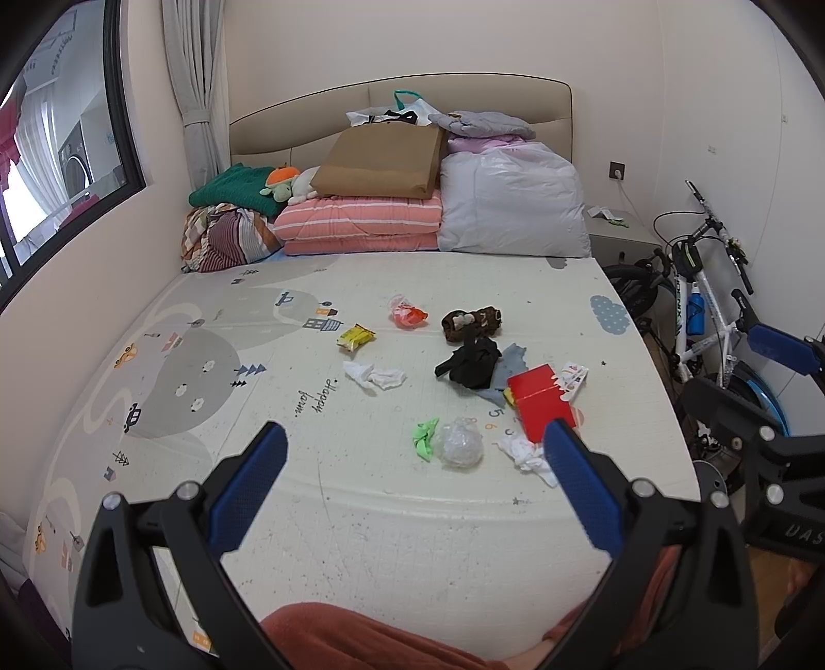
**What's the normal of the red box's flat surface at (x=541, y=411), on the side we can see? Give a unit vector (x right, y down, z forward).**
(-0.28, -0.27, -0.92)

